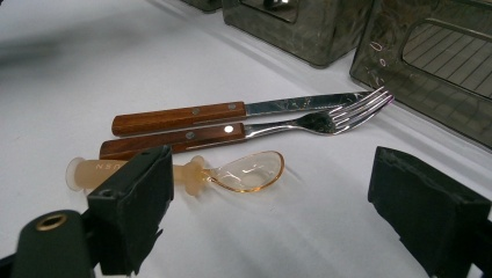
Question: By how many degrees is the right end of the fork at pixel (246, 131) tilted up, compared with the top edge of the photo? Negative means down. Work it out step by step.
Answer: Ends: right (394, 112); left (98, 150)
Result: 7

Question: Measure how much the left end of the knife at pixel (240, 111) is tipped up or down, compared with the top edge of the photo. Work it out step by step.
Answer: Ends: left (111, 127); right (369, 95)
Result: 7° down

